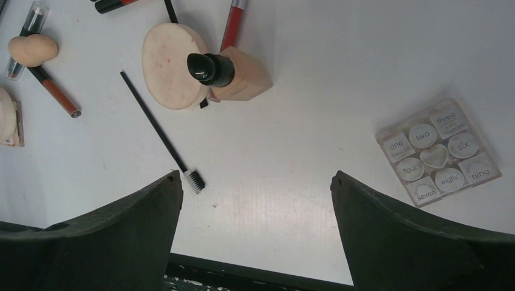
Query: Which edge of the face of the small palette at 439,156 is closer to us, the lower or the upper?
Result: the upper edge
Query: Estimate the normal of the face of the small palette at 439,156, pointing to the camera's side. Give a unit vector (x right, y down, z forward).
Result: x=-0.35, y=0.13, z=-0.93
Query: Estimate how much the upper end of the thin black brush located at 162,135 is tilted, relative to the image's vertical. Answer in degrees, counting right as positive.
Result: -33
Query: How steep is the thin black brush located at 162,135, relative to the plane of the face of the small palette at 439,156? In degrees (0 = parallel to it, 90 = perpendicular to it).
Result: 1°
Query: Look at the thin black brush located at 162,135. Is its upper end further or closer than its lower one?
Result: further
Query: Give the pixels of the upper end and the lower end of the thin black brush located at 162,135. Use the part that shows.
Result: 121,71 and 200,192
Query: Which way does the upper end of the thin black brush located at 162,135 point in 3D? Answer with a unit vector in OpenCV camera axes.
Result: x=-0.57, y=-0.82, z=0.09
